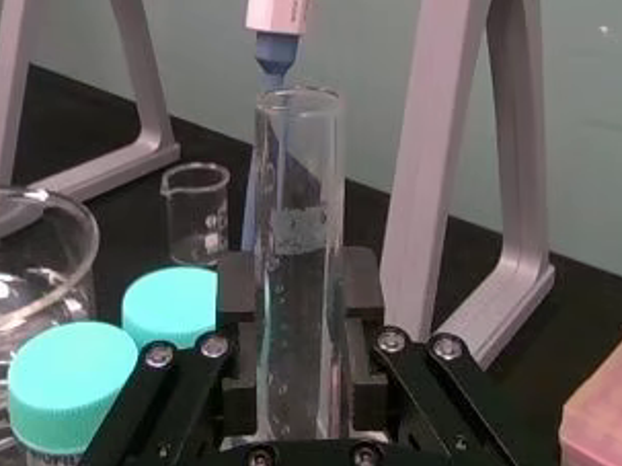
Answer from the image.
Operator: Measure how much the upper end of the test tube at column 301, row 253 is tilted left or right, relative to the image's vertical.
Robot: 1° right
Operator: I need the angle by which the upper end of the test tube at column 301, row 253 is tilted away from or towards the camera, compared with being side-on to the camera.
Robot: 21° towards the camera
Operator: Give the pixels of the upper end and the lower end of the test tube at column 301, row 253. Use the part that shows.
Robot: column 303, row 87 and column 298, row 441
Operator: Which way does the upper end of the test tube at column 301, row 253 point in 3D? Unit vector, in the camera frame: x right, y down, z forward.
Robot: (0.02, -0.94, -0.33)
